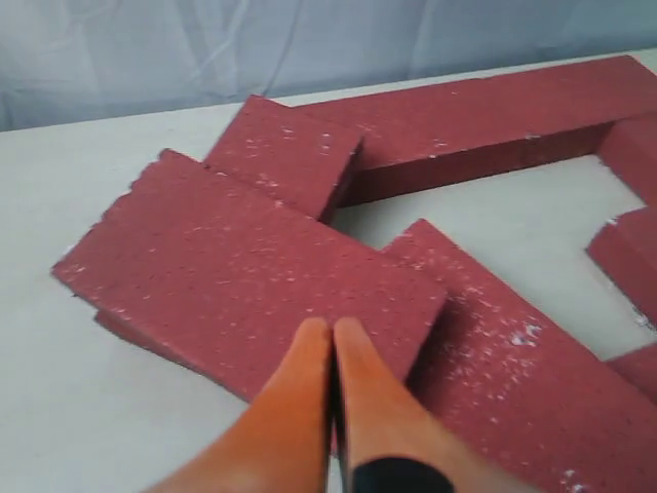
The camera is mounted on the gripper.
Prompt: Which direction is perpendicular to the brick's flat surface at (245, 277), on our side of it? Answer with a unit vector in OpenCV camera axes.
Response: x=0.00, y=-0.44, z=-0.90

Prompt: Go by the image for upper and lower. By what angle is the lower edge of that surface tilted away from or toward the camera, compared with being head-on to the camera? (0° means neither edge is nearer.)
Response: 23 degrees toward

